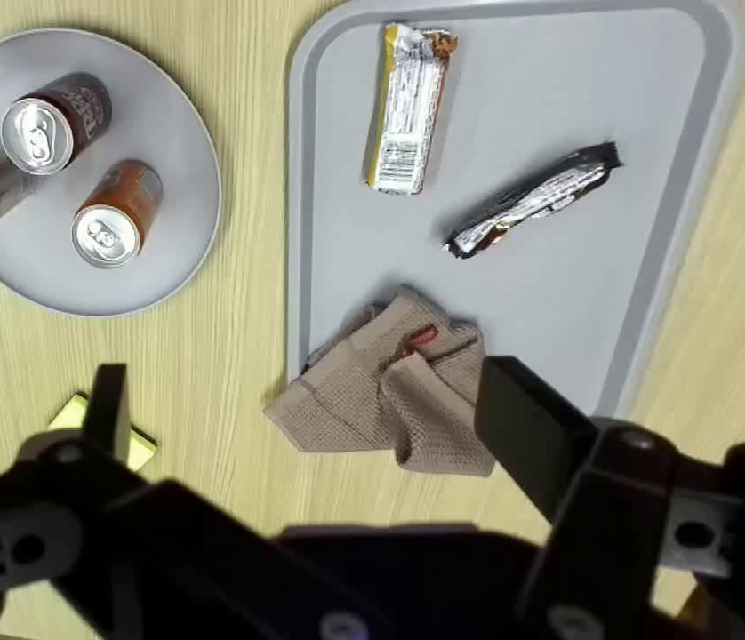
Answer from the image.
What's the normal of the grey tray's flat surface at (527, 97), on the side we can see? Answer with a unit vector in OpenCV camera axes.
[0.06, 0.51, -0.86]
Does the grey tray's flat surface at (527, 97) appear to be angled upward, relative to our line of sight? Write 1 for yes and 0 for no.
0
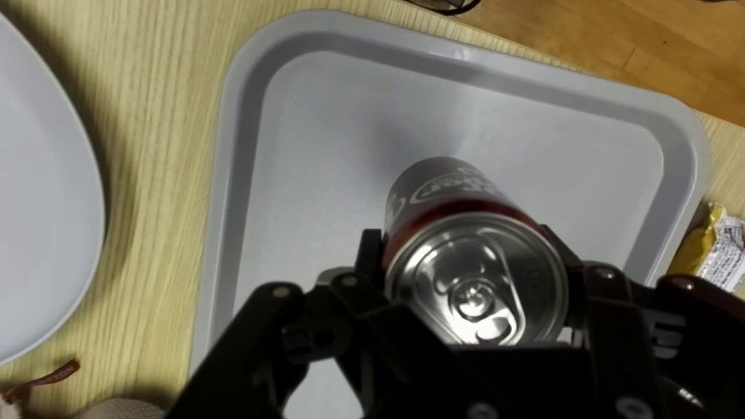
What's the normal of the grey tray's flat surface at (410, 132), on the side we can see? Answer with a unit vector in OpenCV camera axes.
[0.08, 0.33, -0.94]
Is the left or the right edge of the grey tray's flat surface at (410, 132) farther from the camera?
right
